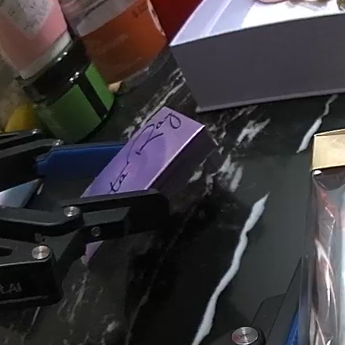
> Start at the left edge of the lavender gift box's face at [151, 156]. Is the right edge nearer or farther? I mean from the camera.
Nearer
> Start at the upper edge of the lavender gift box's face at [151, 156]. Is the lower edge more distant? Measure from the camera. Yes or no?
No
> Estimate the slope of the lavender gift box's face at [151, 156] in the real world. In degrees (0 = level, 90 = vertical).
5 degrees
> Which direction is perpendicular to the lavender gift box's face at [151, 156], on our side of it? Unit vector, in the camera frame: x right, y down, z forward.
x=-0.56, y=-0.60, z=-0.57
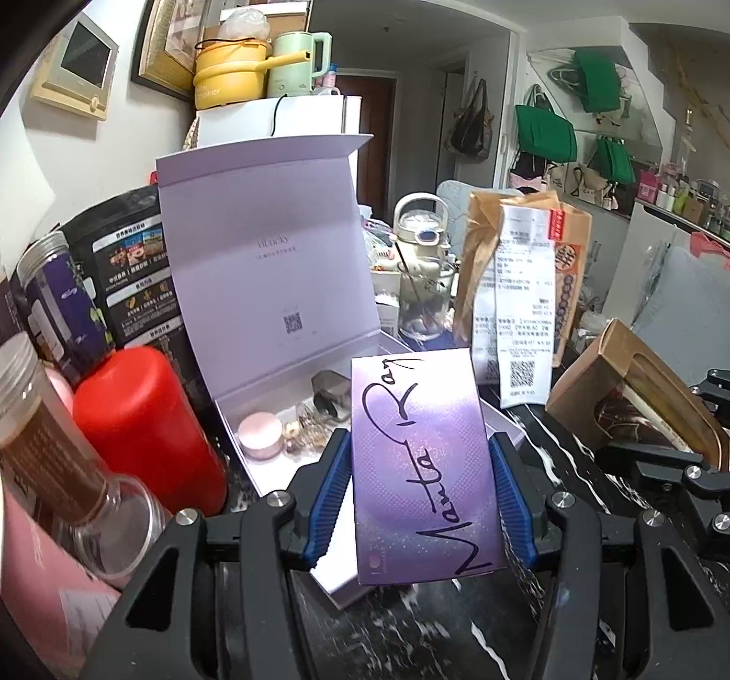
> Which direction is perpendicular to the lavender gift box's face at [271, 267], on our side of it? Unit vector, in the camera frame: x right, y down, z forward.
x=0.53, y=0.13, z=-0.84
